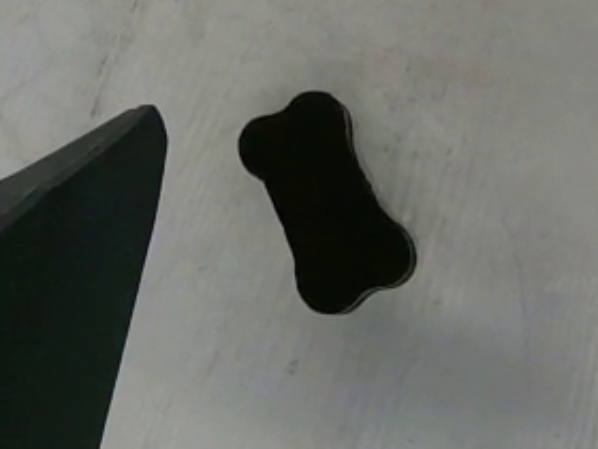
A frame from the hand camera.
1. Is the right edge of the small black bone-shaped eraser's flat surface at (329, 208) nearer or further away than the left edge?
Nearer
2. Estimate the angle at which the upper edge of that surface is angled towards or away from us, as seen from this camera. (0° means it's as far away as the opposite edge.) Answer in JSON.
{"direction": "away", "degrees": 6}
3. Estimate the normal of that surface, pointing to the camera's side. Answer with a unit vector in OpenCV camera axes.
x=-0.19, y=-0.08, z=-0.98
